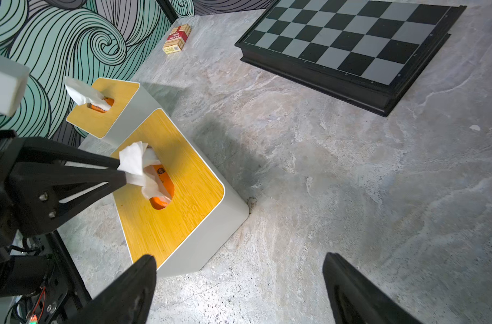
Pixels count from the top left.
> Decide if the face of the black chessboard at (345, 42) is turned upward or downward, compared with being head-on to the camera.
Upward
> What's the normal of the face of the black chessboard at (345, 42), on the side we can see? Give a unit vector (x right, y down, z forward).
[-0.31, -0.38, -0.87]
